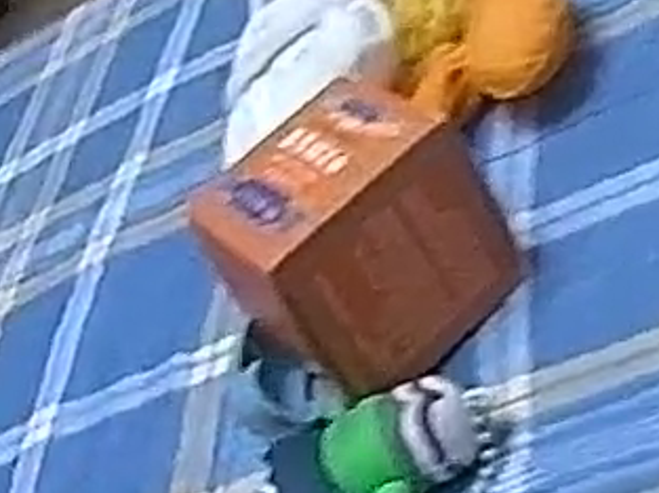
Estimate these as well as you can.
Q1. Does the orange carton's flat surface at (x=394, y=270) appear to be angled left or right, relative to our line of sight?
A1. right

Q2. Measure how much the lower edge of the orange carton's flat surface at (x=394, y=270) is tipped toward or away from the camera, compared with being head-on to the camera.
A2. away by 20°

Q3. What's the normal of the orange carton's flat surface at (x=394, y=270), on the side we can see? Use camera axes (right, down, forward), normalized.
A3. [0.45, 0.29, -0.85]

